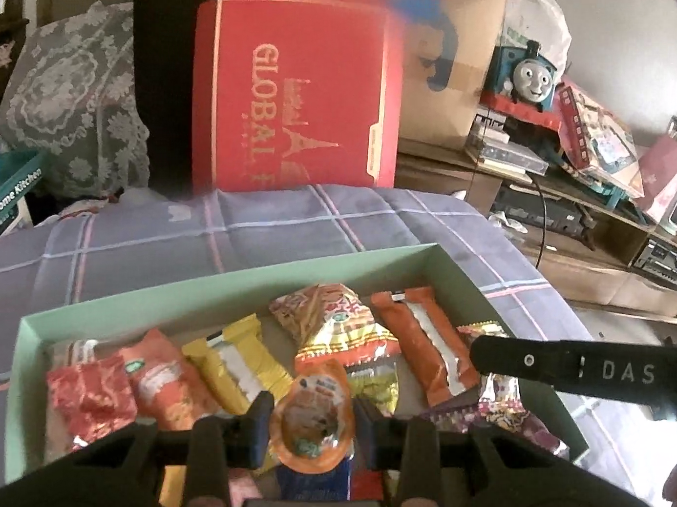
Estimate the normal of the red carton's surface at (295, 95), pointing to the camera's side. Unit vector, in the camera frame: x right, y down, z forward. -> (0.25, 0.34, -0.91)
